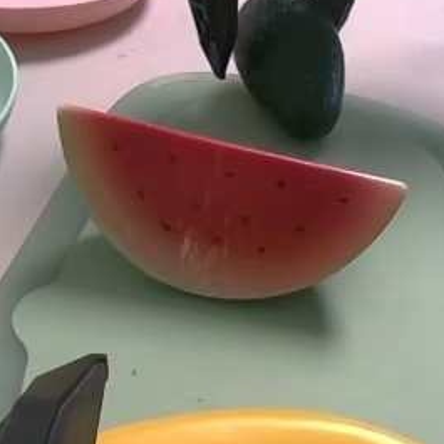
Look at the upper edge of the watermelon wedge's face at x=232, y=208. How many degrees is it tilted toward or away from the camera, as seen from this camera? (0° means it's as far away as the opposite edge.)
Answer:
21 degrees toward the camera
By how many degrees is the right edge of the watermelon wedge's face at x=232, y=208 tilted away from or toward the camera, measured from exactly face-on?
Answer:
6 degrees toward the camera
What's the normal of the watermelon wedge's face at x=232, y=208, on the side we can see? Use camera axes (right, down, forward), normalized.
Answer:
[-0.11, 0.37, -0.92]
